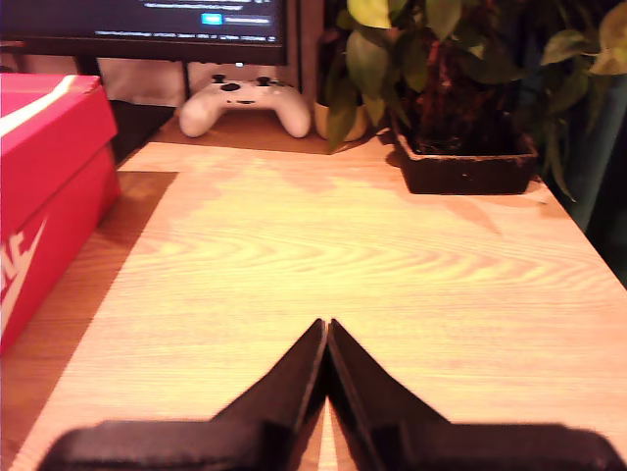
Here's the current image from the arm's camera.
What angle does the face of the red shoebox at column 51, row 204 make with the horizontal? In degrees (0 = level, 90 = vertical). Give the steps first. Normal (right, down, forward): (1.00, 0.06, 0.02)
Up: (0.00, -0.81, -0.59)
Result: 86°.
